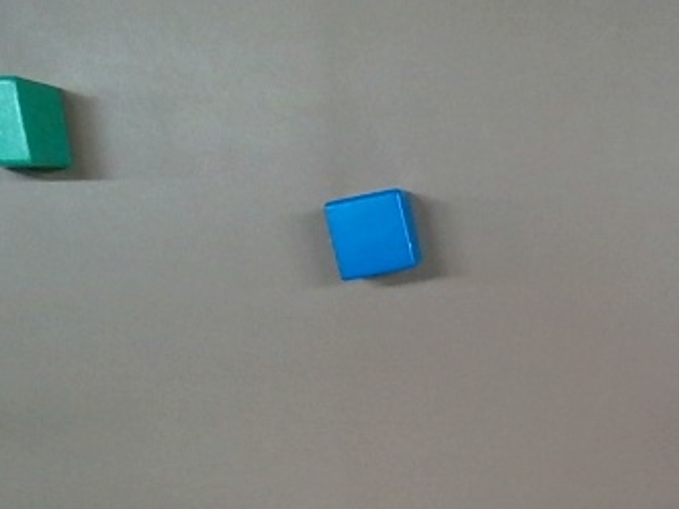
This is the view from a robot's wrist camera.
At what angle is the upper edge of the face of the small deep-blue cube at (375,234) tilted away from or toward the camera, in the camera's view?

toward by 1 degree

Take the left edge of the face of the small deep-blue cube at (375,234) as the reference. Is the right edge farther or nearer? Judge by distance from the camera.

nearer

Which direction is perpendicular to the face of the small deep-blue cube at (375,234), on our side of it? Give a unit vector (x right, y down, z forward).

[-0.19, 0.05, -0.98]

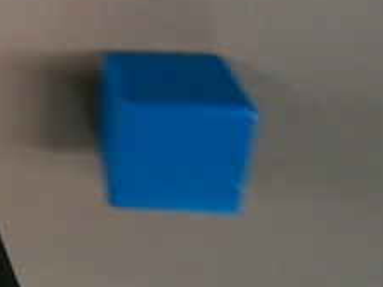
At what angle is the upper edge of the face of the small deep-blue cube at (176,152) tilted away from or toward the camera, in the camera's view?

toward by 32 degrees

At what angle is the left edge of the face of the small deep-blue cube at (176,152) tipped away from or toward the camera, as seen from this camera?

toward by 13 degrees

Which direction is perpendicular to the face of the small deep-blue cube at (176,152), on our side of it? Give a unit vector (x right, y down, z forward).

[0.21, 0.51, -0.83]

